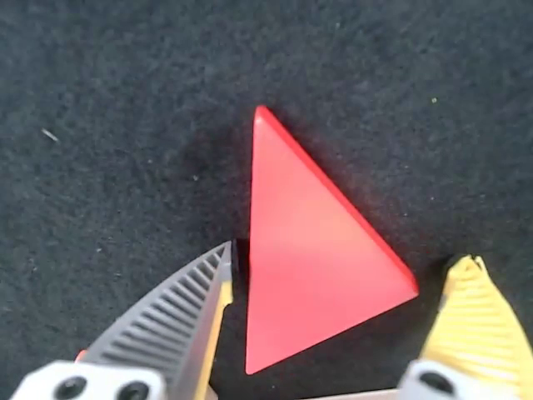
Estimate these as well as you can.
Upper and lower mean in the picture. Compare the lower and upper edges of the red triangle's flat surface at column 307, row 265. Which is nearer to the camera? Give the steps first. Normal (right, down, forward): (-0.11, 0.49, -0.86)
Result: The upper edge
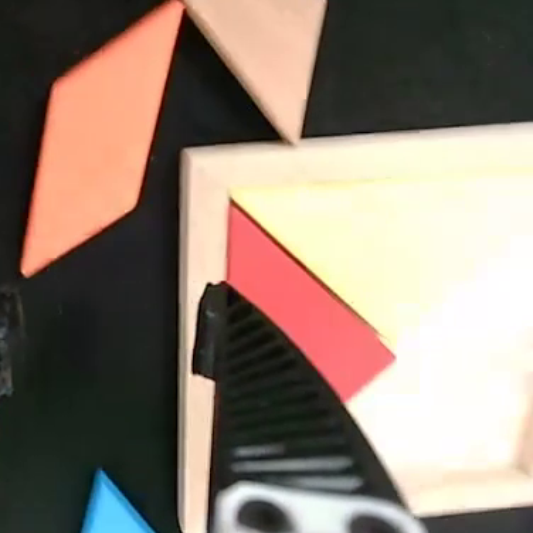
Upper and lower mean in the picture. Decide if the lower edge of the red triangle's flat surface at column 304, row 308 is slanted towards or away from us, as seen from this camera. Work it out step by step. Normal (right, down, forward): (0.31, 0.39, -0.87)
Result: Away from us
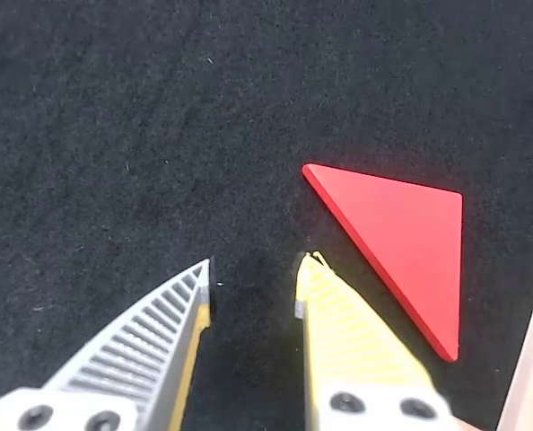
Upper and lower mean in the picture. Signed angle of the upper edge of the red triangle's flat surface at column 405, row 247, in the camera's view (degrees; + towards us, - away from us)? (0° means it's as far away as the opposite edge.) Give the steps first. Normal (right, down, forward): (0.23, -0.19, -0.96)
Result: -8
